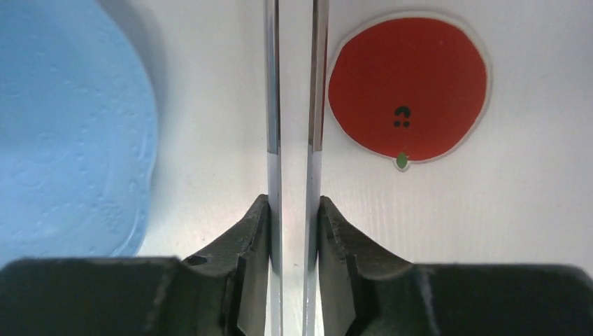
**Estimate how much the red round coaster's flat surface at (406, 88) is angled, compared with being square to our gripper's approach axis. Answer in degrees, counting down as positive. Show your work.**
Normal (right, down, forward): (-0.09, 0.30, -0.95)
Fingers: (0.00, -0.78, 0.63)
Result: -33

